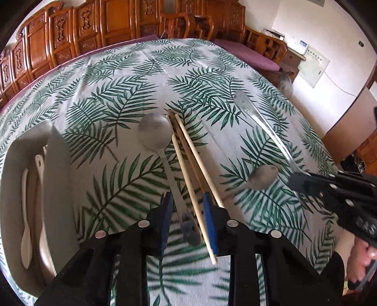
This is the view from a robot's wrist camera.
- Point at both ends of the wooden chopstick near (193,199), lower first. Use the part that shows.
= (215,264) and (172,133)
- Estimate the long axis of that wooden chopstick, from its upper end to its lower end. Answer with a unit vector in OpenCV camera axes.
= (0.29, 0.82, -0.49)
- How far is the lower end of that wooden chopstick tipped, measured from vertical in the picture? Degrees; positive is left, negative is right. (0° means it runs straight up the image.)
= -18
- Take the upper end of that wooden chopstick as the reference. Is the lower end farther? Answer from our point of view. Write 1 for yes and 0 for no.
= 0
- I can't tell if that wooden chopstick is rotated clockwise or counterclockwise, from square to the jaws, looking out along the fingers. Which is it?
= Counterclockwise.
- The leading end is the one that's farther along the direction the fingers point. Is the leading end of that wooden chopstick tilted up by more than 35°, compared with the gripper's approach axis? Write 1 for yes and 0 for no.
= 1
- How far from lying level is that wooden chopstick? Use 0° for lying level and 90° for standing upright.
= 1°.
